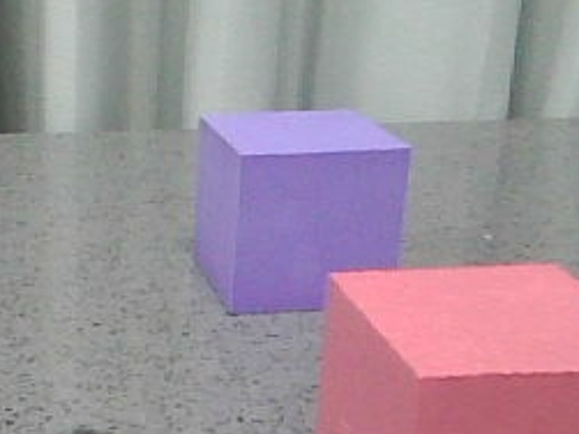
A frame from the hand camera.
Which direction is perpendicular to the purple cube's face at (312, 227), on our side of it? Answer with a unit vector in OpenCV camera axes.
(0.28, 0.33, -0.90)
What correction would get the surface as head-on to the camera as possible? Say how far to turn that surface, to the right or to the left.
Turn it left by 18°
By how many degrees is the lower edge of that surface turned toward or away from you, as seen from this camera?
Away by 21°
